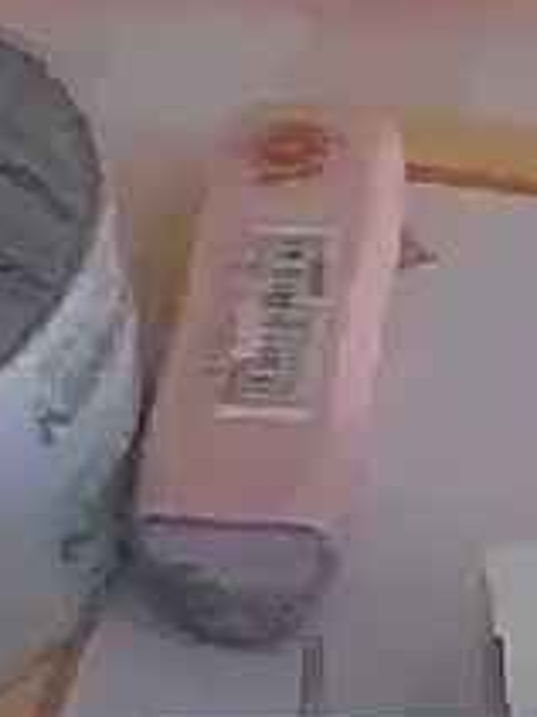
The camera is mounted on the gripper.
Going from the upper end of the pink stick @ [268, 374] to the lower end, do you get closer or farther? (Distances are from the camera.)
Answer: closer
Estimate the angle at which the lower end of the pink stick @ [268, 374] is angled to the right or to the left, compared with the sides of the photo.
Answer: left by 14°
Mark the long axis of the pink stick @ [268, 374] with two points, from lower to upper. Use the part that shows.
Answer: [203, 637] and [334, 111]
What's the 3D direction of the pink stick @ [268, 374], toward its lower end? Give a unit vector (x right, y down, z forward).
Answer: (-0.20, 0.79, -0.58)
